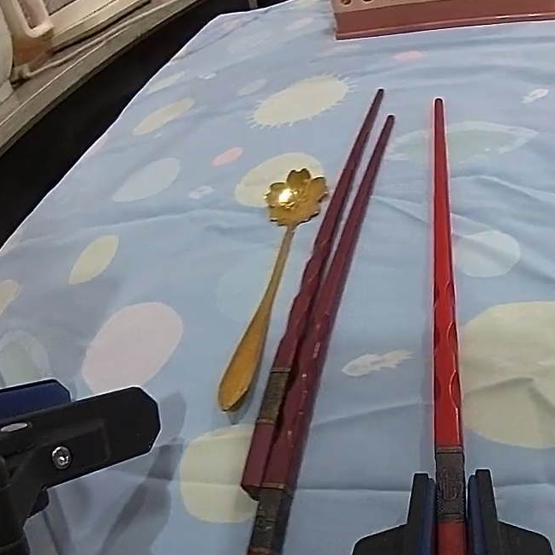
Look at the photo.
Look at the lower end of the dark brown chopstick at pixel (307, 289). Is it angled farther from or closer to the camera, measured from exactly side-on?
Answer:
closer to the camera
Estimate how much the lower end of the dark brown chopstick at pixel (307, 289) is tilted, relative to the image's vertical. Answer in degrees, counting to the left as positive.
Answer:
18
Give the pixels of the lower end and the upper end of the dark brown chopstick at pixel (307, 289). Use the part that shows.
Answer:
(248, 495) and (383, 89)
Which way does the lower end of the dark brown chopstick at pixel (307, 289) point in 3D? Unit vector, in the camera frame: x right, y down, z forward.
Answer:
[-0.27, 0.68, -0.68]
